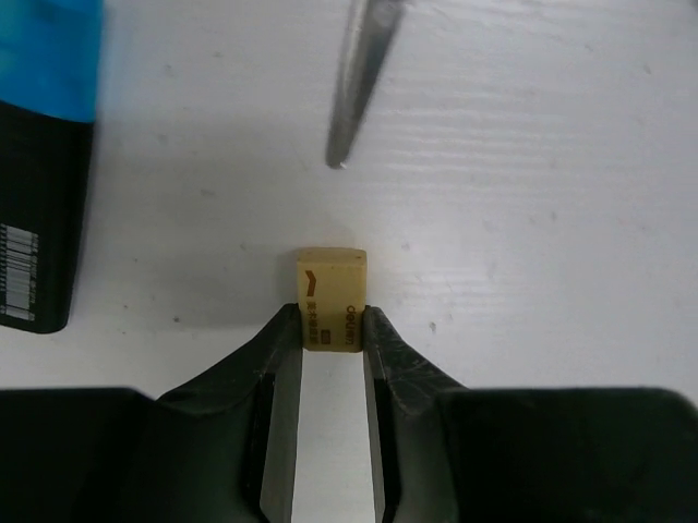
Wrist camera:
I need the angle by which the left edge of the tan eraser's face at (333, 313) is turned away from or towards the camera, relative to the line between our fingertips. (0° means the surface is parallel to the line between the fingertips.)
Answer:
Away from the camera by 2 degrees
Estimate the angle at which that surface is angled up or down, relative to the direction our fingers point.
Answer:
Up by 27 degrees
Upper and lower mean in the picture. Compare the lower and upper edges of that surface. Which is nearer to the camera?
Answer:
The upper edge
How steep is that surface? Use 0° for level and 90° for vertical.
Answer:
6 degrees
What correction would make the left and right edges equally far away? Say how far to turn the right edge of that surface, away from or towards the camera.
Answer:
Turn it away from the camera by 5 degrees
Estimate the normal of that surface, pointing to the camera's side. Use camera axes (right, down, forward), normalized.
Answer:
(-0.05, 0.39, -0.92)
